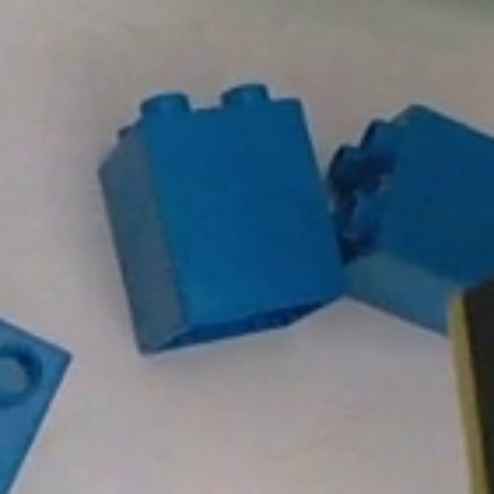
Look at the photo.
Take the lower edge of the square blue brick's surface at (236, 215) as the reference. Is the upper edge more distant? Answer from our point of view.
yes
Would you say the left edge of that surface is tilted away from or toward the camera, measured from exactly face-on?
toward
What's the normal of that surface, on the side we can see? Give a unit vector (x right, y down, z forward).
[0.31, -0.24, -0.92]
